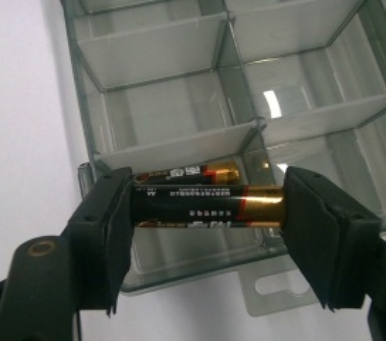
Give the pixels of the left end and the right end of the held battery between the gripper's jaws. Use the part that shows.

(131, 207) and (284, 204)

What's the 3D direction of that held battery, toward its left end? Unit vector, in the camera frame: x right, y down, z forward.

(-1.00, 0.02, -0.01)

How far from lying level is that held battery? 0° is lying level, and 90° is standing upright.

2 degrees.

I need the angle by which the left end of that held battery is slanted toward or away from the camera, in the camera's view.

3 degrees toward.

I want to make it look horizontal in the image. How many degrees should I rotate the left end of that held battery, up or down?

Turn it 1 degree up.

